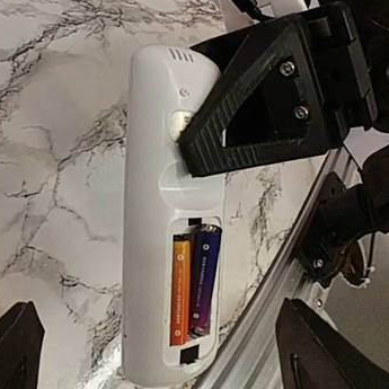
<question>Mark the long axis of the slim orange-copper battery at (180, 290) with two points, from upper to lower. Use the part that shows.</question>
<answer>(182, 235) and (178, 345)</answer>
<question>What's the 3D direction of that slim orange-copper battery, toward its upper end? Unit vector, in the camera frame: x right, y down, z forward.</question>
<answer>x=0.02, y=-1.00, z=-0.07</answer>
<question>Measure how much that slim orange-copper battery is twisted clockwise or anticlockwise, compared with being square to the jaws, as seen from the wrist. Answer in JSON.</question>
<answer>{"direction": "clockwise", "degrees": 3}</answer>
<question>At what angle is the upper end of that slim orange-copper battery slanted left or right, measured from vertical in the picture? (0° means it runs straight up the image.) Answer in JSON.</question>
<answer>{"direction": "right", "degrees": 2}</answer>
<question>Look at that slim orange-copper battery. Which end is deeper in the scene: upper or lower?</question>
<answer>lower</answer>
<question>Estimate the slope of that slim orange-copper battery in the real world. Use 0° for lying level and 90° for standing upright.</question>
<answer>27°</answer>
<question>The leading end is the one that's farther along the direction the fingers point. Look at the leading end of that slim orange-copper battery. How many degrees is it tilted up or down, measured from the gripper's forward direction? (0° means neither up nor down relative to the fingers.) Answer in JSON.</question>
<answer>{"direction": "up", "degrees": 60}</answer>
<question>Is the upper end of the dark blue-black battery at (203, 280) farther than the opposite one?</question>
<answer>nope</answer>
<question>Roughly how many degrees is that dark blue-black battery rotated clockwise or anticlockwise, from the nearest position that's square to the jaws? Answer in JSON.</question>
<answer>{"direction": "clockwise", "degrees": 6}</answer>
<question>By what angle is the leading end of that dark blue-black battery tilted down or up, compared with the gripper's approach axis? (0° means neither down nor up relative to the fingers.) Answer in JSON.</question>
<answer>{"direction": "up", "degrees": 60}</answer>
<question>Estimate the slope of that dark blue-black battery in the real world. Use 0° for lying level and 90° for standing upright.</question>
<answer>28°</answer>
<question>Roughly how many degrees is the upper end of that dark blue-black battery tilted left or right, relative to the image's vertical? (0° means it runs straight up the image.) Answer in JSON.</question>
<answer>{"direction": "right", "degrees": 5}</answer>
